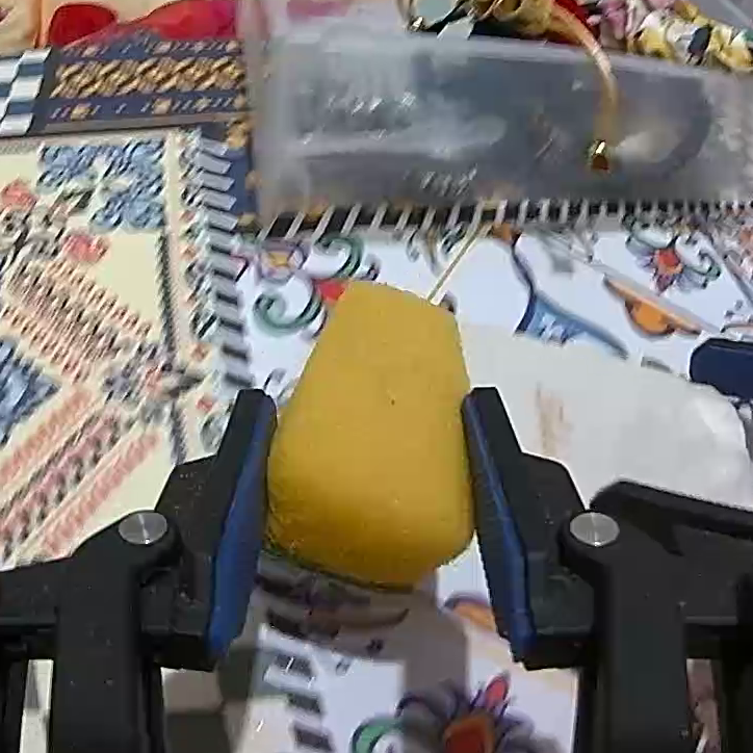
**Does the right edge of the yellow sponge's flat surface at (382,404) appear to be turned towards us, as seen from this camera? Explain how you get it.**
Normal (right, down, forward): [0.18, -0.71, -0.68]
Result: No

